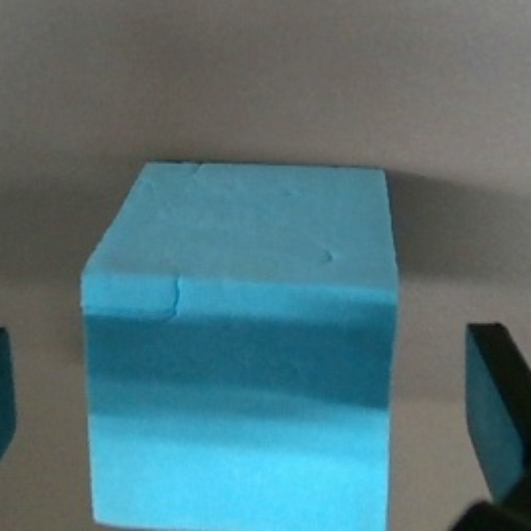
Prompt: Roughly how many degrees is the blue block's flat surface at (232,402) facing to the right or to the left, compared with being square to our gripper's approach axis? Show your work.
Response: Normal (right, down, forward): x=-0.11, y=0.47, z=-0.87
Fingers: x=0.02, y=-0.37, z=0.93
Result: 5 deg left

